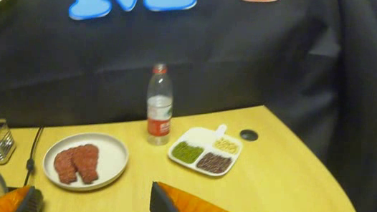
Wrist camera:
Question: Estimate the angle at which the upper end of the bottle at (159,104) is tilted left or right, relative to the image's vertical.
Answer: 0 degrees.

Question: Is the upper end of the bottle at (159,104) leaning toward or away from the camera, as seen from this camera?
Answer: Toward the camera.

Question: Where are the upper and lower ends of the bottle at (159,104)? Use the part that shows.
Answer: (158,64) and (158,145)

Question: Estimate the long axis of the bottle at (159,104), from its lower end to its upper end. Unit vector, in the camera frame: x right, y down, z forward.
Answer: x=0.03, y=-0.95, z=-0.30

